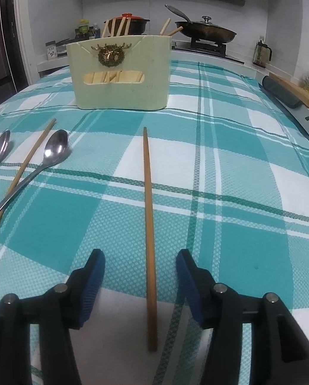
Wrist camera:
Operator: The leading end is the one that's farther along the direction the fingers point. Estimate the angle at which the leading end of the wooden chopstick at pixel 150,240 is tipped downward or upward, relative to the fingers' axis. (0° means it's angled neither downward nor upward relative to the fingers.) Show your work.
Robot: Ends: upper 144,126; lower 152,351
Axis, lower to upper (right, down, forward): (-0.06, -0.76, 0.65)
Fingers: (-0.08, -0.19, 0.98)
Result: Up by 39 degrees
